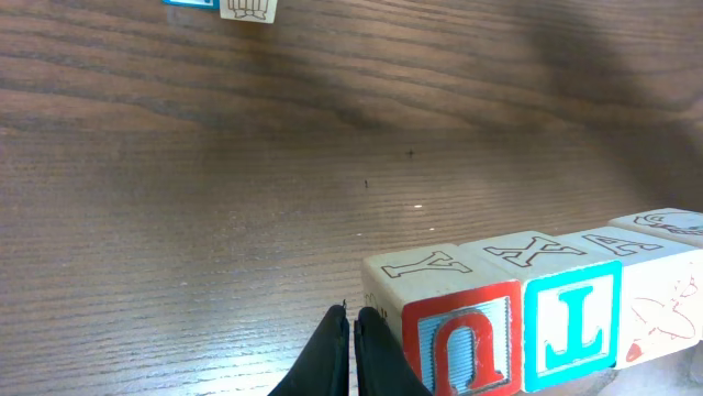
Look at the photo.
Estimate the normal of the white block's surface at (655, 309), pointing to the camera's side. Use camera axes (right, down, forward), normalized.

x=0.27, y=0.15, z=-0.95

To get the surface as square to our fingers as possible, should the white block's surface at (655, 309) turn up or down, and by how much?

turn it down by 17 degrees

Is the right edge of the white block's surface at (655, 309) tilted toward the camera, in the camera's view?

no

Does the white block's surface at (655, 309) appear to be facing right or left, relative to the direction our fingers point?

right

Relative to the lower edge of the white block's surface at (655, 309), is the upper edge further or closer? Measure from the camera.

closer

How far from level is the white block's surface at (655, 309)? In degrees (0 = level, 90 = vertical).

15 degrees

